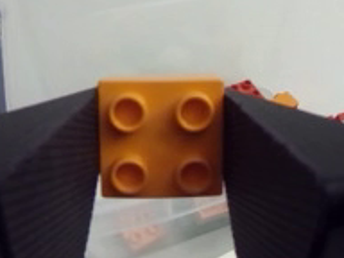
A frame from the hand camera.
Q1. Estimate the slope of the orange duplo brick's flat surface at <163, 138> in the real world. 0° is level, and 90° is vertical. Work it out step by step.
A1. Normal (right, down, forward): x=0.04, y=0.23, z=-0.97
Up: x=0.06, y=-0.55, z=-0.83
Result: 47 degrees.

